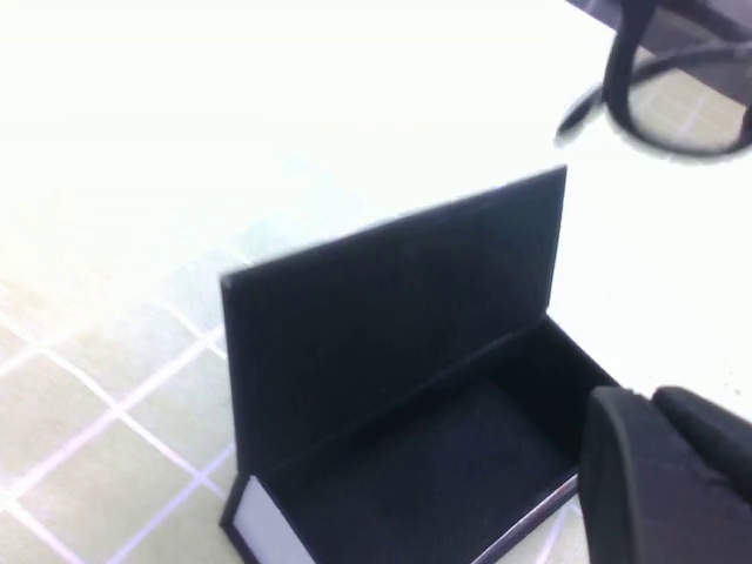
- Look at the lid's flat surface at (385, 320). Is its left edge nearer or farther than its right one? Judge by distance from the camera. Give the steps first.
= Normal (right, down, forward): (0.67, 0.40, -0.62)
Result: nearer
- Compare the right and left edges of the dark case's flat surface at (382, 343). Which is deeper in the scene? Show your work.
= Normal (right, down, forward): (0.67, 0.41, -0.62)
Result: right
